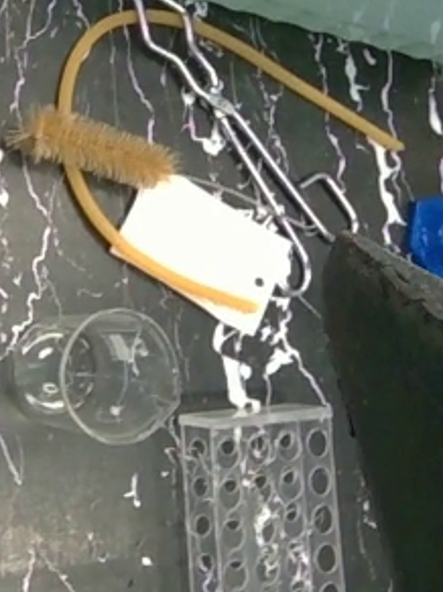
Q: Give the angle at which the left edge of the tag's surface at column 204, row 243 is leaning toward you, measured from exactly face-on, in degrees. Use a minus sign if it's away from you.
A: 31
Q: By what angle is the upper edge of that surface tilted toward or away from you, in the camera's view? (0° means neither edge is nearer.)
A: 7° away from me
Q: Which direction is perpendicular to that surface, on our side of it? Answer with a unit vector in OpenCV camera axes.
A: [0.53, -0.05, -0.85]
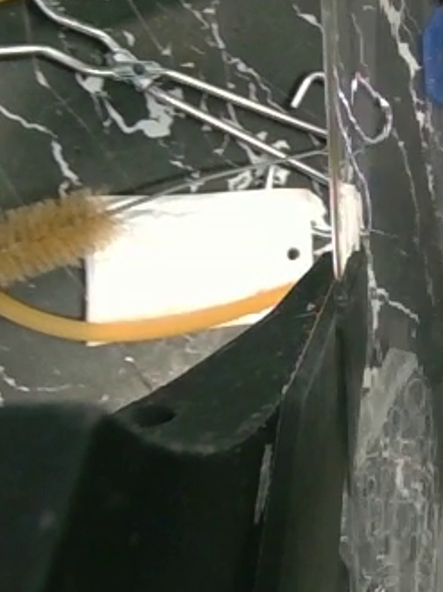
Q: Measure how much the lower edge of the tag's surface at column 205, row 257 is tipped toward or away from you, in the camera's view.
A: 1° away from me
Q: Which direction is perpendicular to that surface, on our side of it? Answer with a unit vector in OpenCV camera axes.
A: [0.33, 0.06, -0.94]
